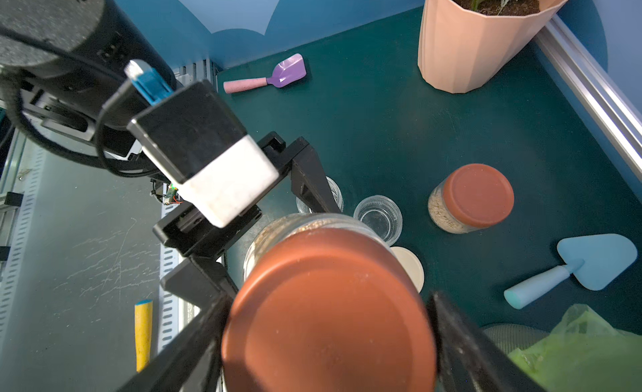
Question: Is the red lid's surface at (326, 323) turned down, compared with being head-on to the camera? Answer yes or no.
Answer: Yes

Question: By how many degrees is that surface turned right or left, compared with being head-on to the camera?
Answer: Left by 2 deg

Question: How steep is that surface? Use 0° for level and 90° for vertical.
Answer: 20 deg

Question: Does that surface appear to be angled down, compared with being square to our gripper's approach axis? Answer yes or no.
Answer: No

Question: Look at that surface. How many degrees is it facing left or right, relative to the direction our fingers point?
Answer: Left by 3 deg

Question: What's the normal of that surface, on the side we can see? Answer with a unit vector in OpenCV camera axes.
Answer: (-0.05, 0.07, -1.00)

